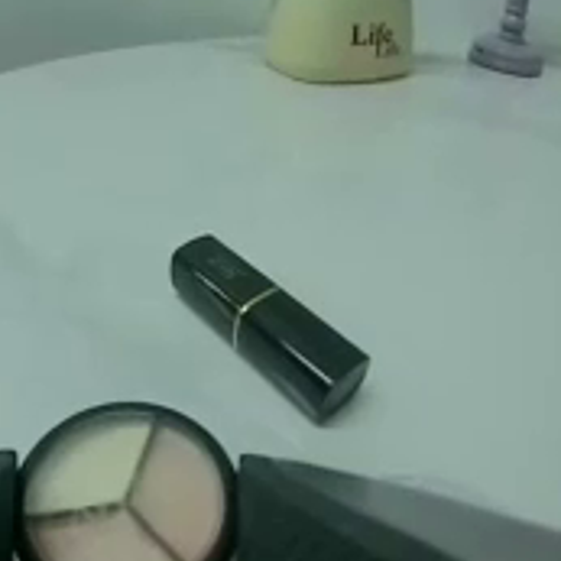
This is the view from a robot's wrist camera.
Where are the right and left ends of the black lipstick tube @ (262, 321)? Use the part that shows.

(350, 396) and (177, 250)

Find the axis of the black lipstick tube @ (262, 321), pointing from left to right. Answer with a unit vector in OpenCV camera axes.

[0.72, 0.54, -0.44]

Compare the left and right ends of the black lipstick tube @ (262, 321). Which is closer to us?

right

